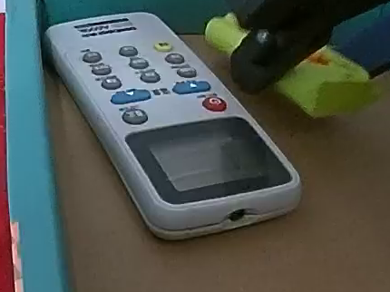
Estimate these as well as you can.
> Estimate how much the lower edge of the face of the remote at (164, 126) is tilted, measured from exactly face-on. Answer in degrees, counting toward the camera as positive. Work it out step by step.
Normal (right, down, forward): x=0.13, y=-0.75, z=-0.64
Result: 51
